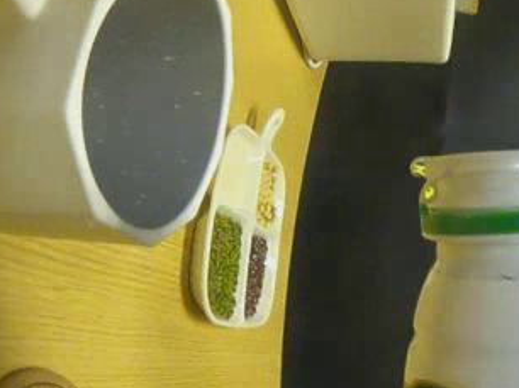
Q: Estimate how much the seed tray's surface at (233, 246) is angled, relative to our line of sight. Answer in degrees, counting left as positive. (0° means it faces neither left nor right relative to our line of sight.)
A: -66
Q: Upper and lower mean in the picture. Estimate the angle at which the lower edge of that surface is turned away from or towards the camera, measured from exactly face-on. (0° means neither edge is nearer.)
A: towards by 4°
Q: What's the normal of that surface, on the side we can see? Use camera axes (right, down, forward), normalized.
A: (0.93, -0.04, -0.36)
